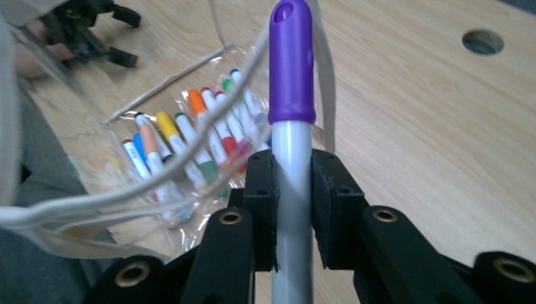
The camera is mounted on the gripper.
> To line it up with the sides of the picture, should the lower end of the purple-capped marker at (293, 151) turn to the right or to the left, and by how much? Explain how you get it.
Ends: lower (295, 302); upper (291, 0)
Result: turn it left by 1°
